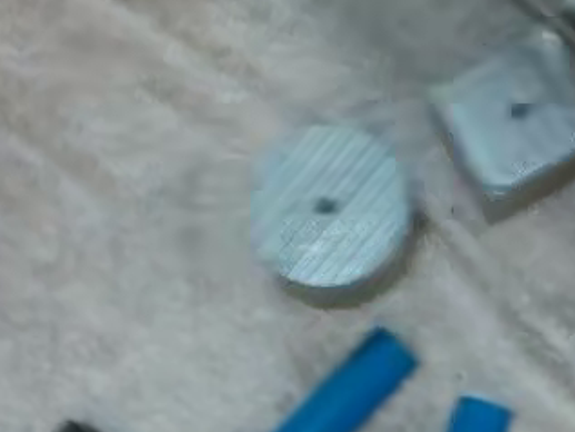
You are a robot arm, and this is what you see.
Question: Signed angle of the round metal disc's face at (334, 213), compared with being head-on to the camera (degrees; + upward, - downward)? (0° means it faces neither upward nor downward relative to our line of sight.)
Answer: 19

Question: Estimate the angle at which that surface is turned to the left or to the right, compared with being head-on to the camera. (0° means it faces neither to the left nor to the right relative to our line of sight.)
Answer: left by 9°

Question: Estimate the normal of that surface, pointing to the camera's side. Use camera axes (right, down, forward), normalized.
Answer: [-0.19, -0.32, -0.93]

